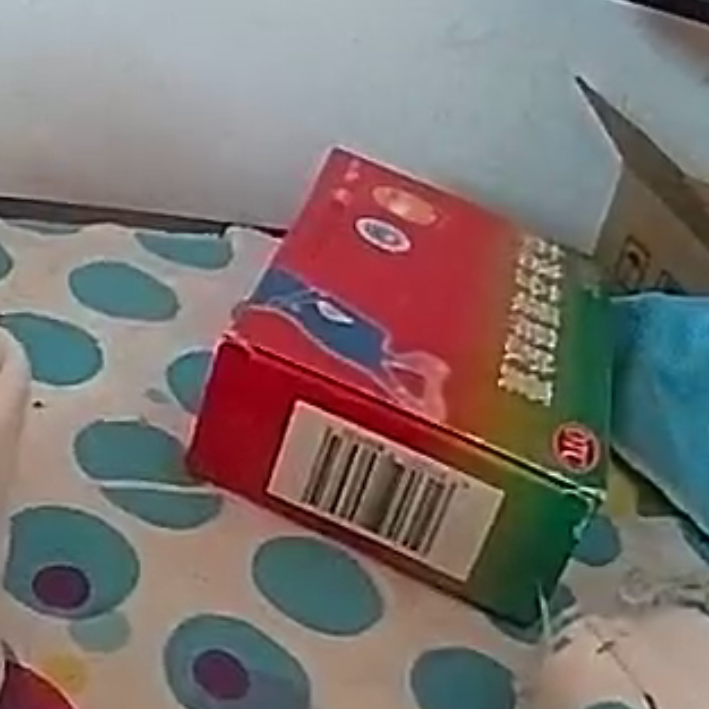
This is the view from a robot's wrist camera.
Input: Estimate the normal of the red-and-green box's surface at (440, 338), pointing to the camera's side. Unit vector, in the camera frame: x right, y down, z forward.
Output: (0.30, -0.83, -0.46)
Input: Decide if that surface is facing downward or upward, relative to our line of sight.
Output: Up.
